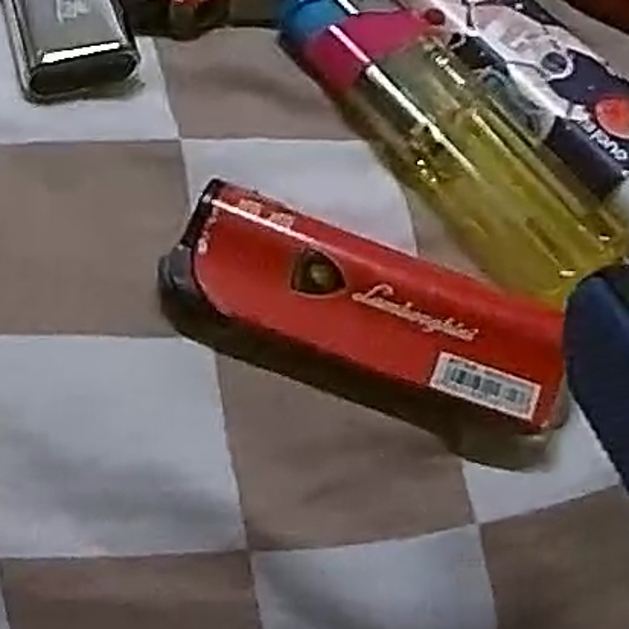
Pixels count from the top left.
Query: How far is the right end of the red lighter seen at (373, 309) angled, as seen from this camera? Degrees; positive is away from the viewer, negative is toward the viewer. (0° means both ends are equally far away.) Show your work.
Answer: Ends: right (572, 379); left (176, 231)
Axis, left to right (right, down, forward): [0.93, 0.37, 0.02]
Result: 5
